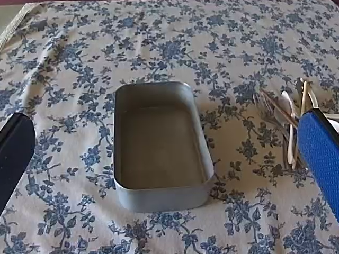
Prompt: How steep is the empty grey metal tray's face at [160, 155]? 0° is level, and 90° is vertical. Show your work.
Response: Normal (right, down, forward): [0.00, -0.70, -0.71]
Up: [0.01, -0.71, -0.71]
Result: 0°

